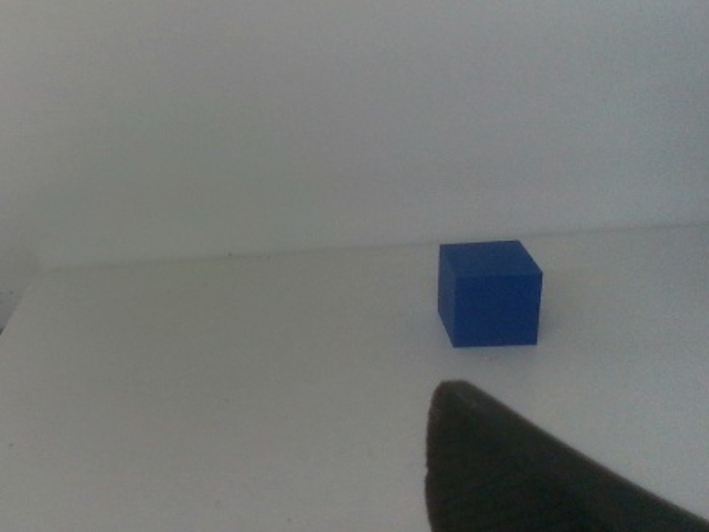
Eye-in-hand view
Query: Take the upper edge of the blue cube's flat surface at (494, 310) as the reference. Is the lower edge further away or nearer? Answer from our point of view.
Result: further away
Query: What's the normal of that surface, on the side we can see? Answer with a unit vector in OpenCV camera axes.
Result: (0.06, 0.42, -0.91)
